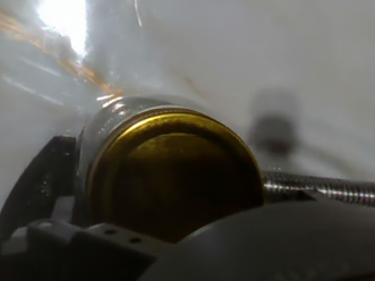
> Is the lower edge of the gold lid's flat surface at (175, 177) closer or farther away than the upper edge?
Farther away
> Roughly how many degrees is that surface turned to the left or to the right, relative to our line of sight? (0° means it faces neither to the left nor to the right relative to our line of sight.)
11 degrees to the right
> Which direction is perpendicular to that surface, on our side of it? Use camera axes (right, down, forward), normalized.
[0.21, 0.10, -0.97]
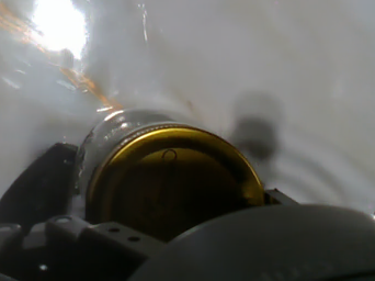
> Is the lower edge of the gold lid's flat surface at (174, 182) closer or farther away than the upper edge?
Farther away
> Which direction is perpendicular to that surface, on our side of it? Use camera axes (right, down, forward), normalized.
[0.27, 0.21, -0.94]
